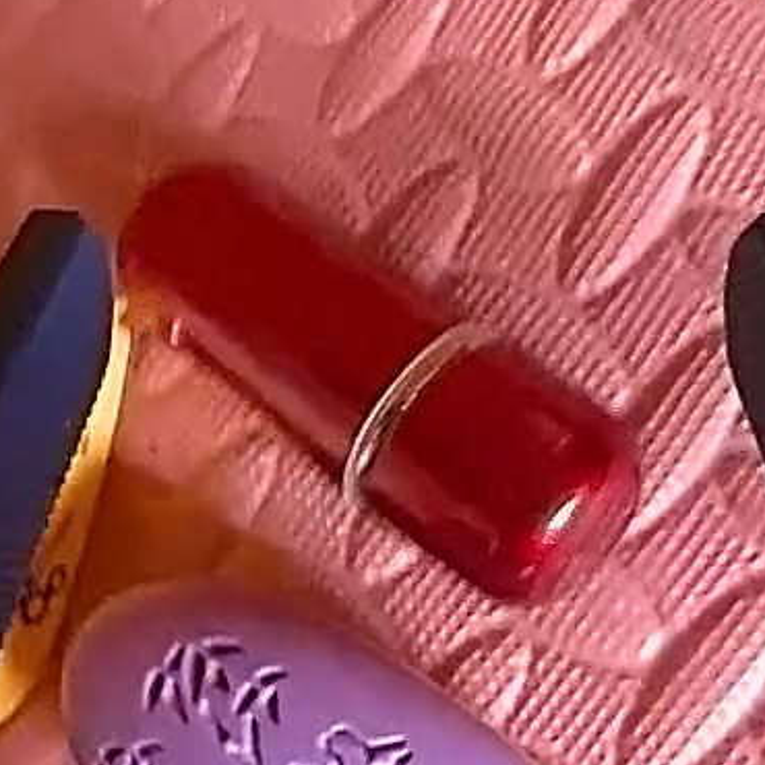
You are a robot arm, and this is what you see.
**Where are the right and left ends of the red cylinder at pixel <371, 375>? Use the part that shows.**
<601, 553> and <148, 185>

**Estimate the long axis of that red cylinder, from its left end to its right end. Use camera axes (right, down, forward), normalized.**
x=0.68, y=0.57, z=-0.46

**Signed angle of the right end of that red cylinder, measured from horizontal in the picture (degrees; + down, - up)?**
39

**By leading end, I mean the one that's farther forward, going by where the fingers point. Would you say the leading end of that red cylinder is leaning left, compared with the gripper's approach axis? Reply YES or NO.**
YES

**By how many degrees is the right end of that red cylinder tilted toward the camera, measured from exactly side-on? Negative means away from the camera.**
29

